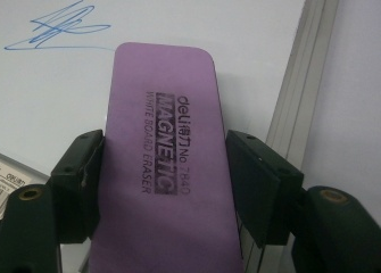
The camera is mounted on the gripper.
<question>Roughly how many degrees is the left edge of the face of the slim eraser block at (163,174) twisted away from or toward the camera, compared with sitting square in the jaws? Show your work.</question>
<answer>Normal (right, down, forward): (0.19, -0.46, -0.87)
Line between the fingertips: (0.98, 0.01, 0.21)
Result: 0 degrees</answer>
